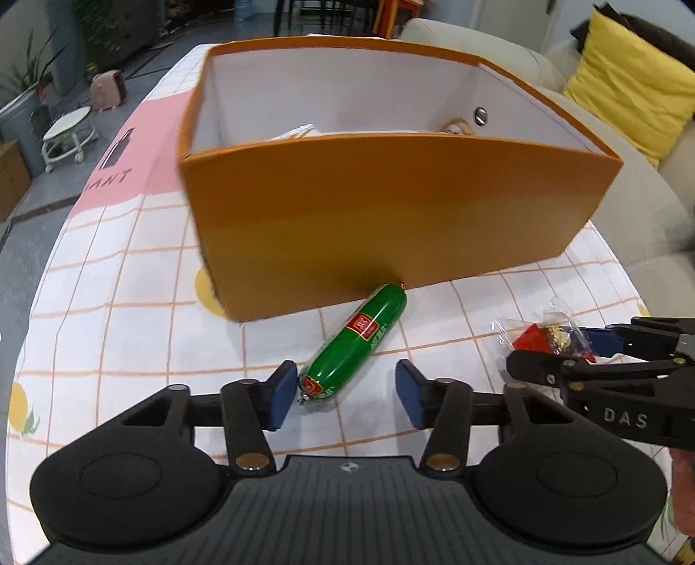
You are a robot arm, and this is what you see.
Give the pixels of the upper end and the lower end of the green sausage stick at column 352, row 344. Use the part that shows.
column 401, row 285 and column 301, row 402
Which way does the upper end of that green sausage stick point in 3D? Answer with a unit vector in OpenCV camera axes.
[0.58, -0.56, 0.59]
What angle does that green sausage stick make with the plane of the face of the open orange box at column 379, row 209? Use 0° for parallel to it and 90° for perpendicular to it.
37 deg
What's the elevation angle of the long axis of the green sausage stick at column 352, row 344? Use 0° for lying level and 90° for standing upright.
5 deg
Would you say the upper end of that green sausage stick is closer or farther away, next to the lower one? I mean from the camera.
Farther away
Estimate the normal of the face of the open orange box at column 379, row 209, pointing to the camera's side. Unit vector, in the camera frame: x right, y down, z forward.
[0.29, 0.78, -0.55]
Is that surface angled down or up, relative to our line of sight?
Down
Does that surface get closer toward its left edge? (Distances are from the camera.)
Yes
